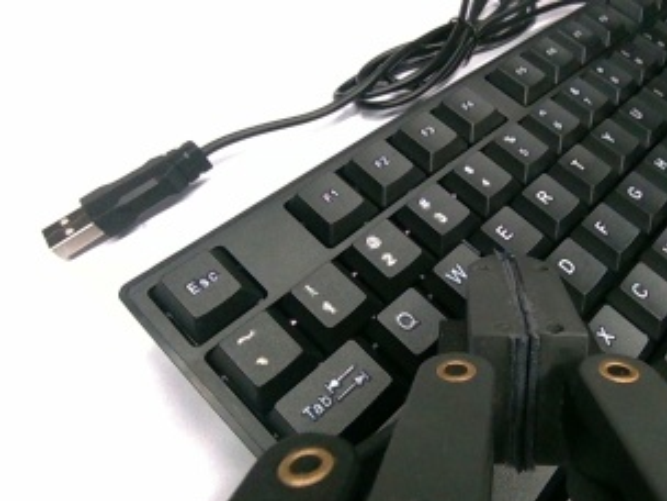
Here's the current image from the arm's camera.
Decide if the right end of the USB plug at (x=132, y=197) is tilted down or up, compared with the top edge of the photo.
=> Up
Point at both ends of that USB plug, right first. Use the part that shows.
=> (x=201, y=151) and (x=52, y=248)
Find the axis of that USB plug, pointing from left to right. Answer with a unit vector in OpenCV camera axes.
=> [0.74, -0.64, 0.21]
